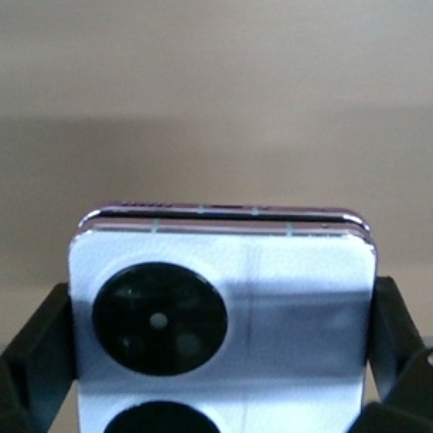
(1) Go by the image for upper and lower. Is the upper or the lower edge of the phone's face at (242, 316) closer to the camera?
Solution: Upper.
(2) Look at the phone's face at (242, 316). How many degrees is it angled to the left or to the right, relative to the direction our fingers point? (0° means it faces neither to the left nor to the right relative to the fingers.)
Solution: 3° right.
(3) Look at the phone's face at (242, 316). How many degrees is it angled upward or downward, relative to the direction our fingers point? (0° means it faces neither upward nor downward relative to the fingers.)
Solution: 5° down.
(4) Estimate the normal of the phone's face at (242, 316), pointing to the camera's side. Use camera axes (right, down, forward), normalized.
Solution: (-0.01, 0.41, -0.91)
